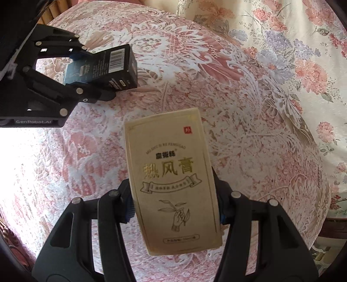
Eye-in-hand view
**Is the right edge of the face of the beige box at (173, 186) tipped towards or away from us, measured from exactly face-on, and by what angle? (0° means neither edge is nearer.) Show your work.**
Normal (right, down, forward): (-0.02, -0.18, -0.98)
Result: Towards us by 1°

